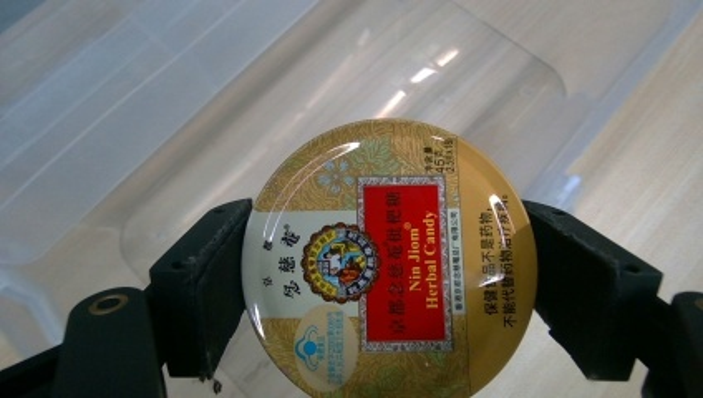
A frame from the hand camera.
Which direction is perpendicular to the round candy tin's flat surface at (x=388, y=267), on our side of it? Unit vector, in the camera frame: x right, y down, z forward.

[-0.01, -0.10, -0.99]

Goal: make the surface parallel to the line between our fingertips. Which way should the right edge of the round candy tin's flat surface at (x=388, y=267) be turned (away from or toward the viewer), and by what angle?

turn it 1 degree away from the viewer

